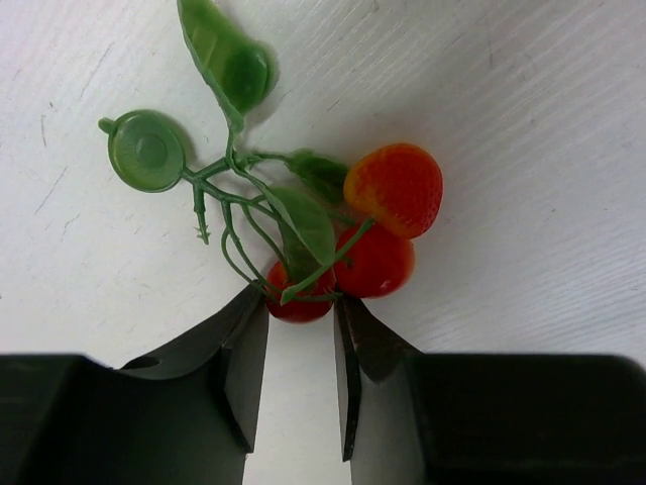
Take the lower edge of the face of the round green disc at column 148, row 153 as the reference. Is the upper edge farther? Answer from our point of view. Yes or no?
No

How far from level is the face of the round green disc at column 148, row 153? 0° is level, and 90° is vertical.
5 degrees

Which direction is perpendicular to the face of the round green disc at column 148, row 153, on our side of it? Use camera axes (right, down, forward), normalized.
x=-0.06, y=0.58, z=-0.82

